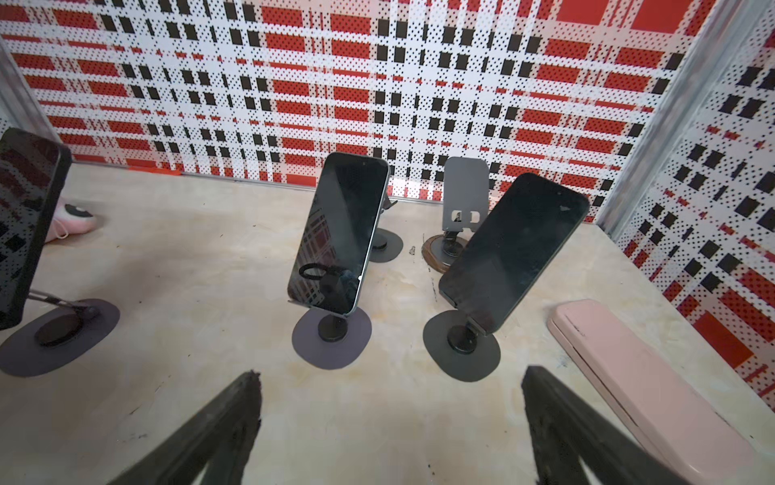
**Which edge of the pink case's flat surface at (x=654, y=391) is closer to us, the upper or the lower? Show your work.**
Normal (right, down, forward): x=0.02, y=-0.79, z=-0.62
Result: lower

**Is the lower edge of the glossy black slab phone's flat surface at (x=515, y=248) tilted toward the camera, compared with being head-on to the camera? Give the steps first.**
Normal (right, down, forward): x=-0.51, y=-0.33, z=-0.79
Result: yes

